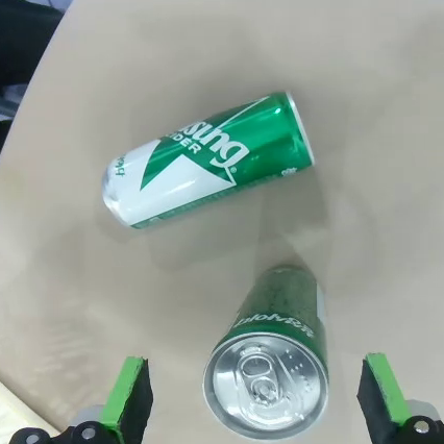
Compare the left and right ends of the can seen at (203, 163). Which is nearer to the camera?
the right end
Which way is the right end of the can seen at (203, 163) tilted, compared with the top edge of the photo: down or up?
up
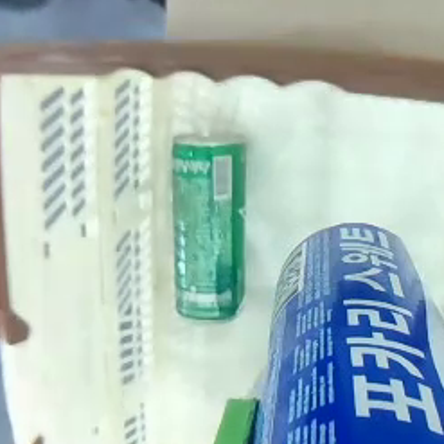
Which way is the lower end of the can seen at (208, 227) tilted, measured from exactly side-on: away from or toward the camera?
away from the camera
